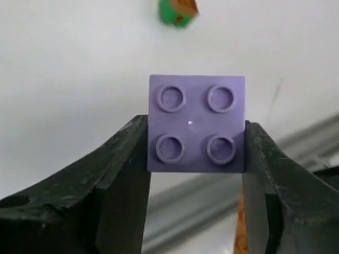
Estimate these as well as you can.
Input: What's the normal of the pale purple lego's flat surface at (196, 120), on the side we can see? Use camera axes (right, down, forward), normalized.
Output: x=-0.05, y=-0.02, z=-1.00
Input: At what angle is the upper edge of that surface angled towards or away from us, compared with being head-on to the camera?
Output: 2 degrees away
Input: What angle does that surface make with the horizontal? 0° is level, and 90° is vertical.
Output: 37 degrees
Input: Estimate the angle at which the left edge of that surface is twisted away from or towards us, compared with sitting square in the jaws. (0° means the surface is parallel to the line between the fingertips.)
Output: 4 degrees towards
